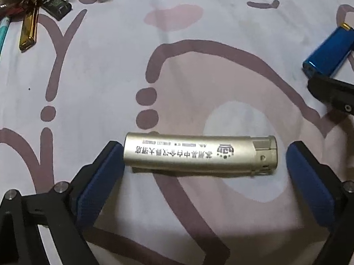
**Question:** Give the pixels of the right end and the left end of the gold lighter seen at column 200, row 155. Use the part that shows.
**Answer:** column 277, row 156 and column 124, row 148

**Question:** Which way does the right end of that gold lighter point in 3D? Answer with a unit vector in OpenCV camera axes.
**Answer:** [0.99, 0.07, -0.12]

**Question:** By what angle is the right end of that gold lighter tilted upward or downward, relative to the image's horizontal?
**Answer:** down by 3°

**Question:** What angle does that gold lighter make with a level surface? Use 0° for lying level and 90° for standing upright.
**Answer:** 1°

